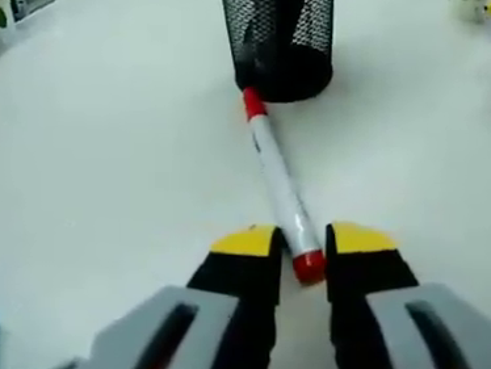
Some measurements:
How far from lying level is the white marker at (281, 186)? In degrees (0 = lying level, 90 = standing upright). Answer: 1°
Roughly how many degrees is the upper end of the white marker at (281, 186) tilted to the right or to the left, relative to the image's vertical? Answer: 20° to the left
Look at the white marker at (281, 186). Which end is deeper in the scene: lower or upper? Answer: the upper end
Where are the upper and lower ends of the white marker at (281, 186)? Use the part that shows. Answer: (247, 88) and (319, 281)
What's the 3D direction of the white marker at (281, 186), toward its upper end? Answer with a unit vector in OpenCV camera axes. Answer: (-0.20, -0.81, 0.55)
